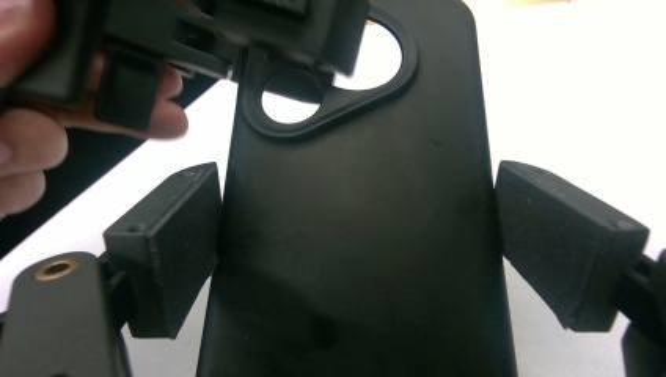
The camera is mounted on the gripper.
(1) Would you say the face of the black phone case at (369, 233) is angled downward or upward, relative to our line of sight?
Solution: upward
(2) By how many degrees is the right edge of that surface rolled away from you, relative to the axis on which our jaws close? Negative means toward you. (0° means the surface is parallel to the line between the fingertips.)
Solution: -1
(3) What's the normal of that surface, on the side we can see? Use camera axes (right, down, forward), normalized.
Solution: [-0.01, -0.29, -0.96]
